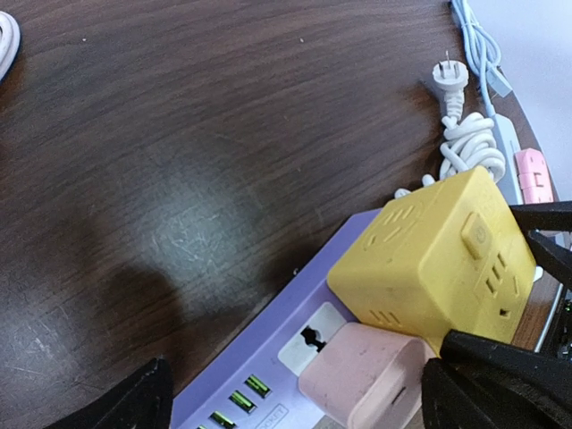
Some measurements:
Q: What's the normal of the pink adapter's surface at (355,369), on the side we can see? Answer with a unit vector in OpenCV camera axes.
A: x=-0.67, y=-0.72, z=-0.17
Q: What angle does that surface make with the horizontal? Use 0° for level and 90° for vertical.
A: 88°
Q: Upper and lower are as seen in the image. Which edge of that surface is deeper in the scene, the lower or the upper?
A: Upper
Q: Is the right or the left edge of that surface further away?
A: Left
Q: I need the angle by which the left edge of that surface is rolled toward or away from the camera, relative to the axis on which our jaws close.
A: Away by 42°
